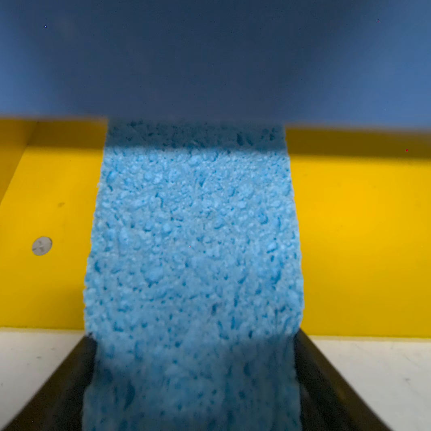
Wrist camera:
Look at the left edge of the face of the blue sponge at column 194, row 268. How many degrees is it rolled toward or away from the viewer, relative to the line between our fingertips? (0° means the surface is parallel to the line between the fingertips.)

Toward by 3 deg.

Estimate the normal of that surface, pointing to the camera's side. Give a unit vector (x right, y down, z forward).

(0.14, -0.30, -0.94)

